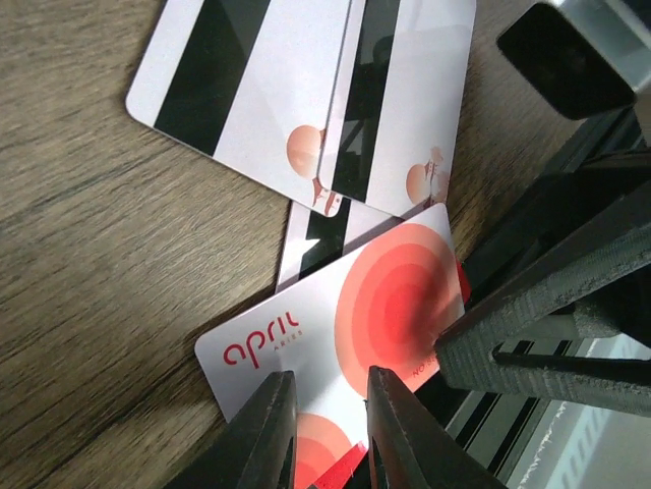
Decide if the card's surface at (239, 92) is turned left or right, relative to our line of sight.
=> right
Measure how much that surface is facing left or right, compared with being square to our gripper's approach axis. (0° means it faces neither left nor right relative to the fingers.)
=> right by 40°
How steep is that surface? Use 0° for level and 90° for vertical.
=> 1°
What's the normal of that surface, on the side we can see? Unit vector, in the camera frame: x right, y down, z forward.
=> (0.61, 0.04, -0.79)
